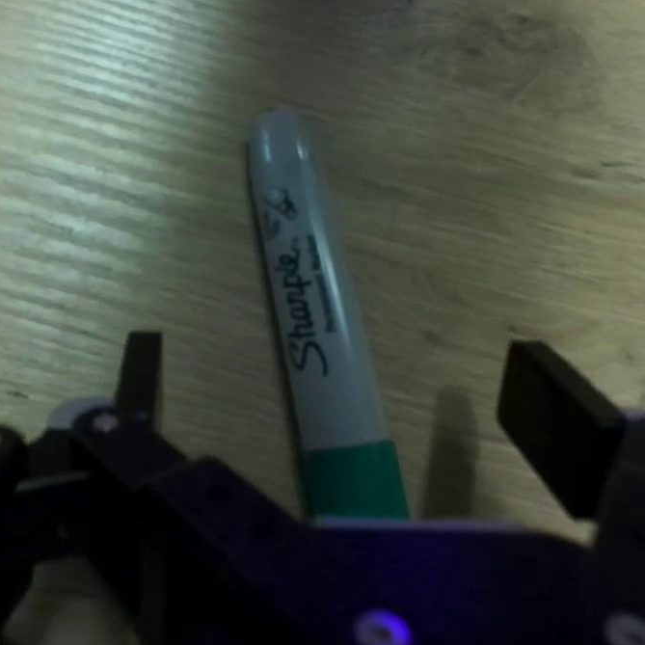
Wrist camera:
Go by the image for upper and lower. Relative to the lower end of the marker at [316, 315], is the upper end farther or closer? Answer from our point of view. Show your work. Ends: upper [267, 113]; lower [367, 524]
Axis, lower to upper (right, down, forward): [-0.23, -0.96, 0.19]
Result: farther
